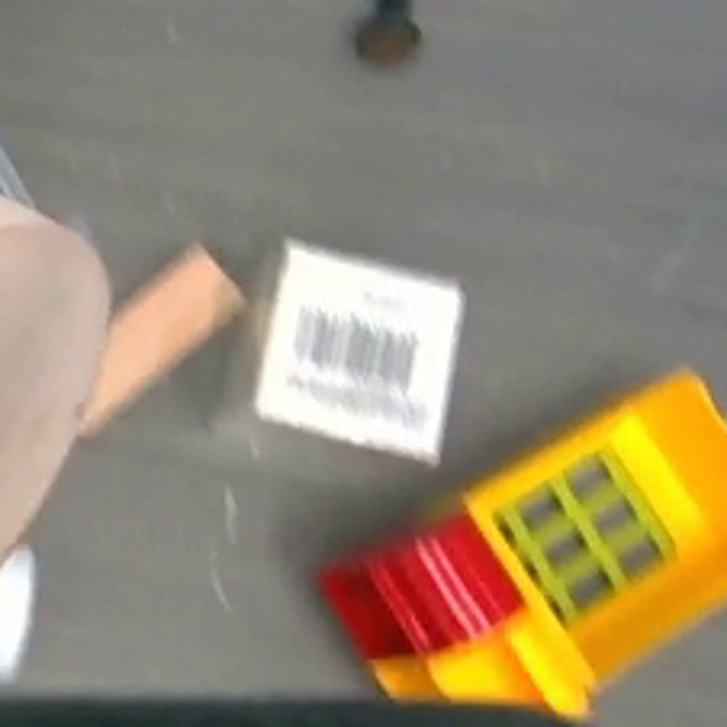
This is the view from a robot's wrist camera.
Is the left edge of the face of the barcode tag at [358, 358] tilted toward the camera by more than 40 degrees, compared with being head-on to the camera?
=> nope
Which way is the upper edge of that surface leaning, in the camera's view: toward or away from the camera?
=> away
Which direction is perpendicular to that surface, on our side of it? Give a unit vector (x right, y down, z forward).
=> (0.38, -0.19, -0.91)
